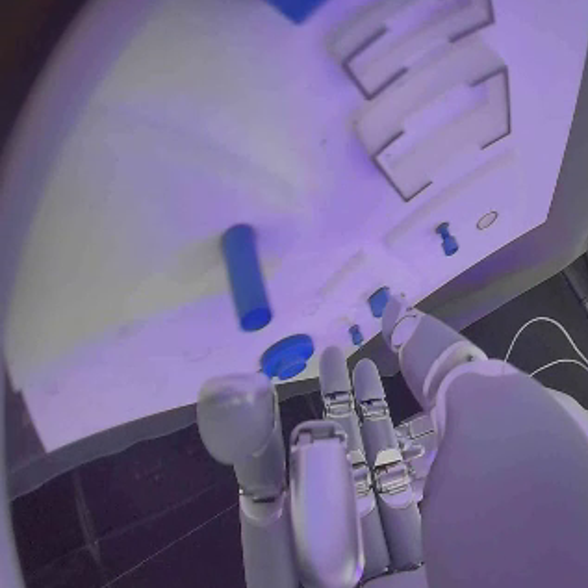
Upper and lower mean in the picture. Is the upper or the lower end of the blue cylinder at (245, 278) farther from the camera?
the upper end
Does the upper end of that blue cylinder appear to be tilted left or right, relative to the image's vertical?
left
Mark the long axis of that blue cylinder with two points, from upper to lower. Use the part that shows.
(236, 224) and (256, 329)
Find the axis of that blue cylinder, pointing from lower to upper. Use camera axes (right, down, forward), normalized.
[-0.30, -0.80, 0.52]
